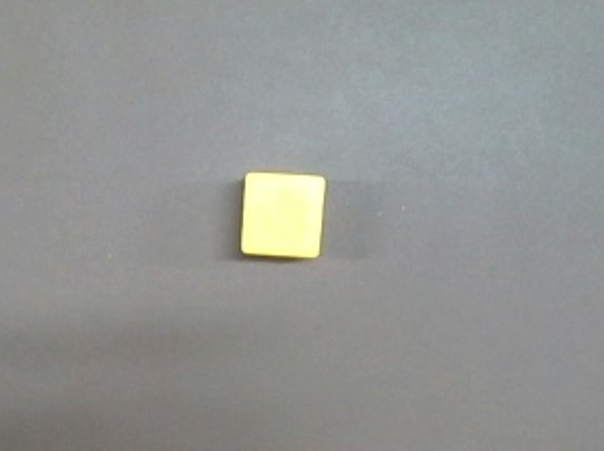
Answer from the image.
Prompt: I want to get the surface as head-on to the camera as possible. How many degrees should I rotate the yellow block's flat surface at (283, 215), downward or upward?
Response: Turn it downward by 2°.

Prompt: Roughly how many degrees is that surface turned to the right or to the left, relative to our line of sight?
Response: 0°.

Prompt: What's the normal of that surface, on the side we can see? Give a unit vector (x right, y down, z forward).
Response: x=0.02, y=-0.02, z=-1.00

